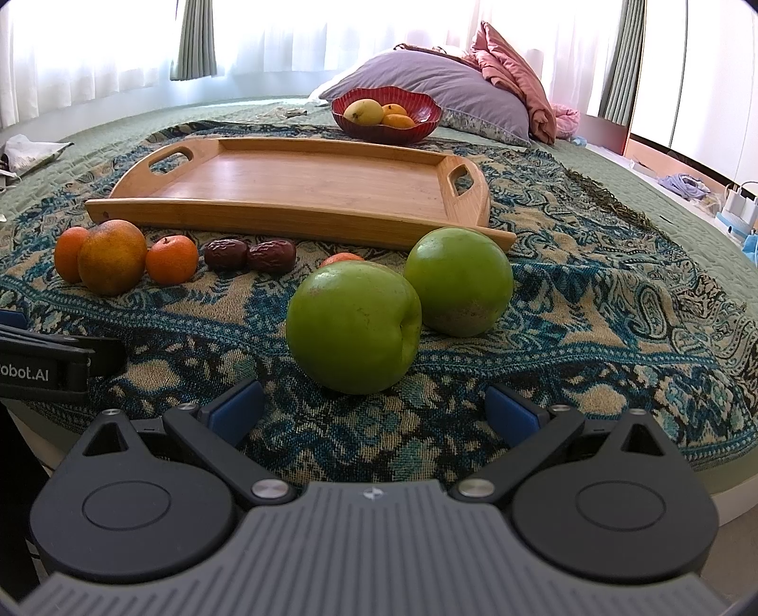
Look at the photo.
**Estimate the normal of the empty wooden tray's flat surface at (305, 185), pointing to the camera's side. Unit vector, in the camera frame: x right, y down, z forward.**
x=0.10, y=-0.79, z=-0.60

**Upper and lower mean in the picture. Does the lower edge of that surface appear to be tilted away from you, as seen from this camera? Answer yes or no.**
No.

